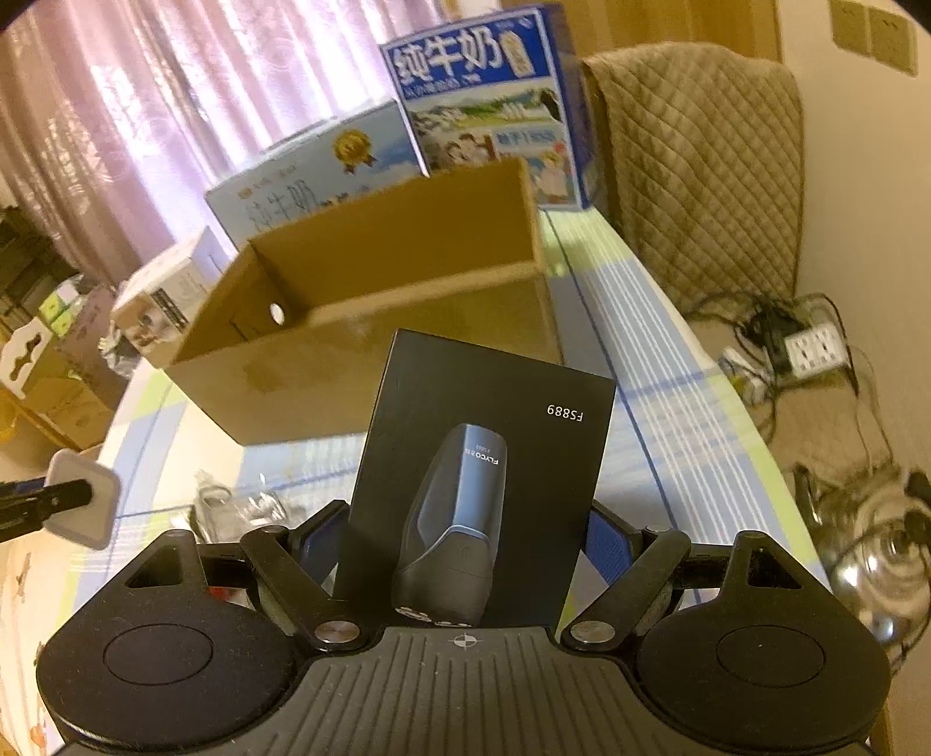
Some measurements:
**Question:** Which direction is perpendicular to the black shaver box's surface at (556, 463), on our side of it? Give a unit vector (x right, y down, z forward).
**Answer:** (0.03, -0.15, -0.99)

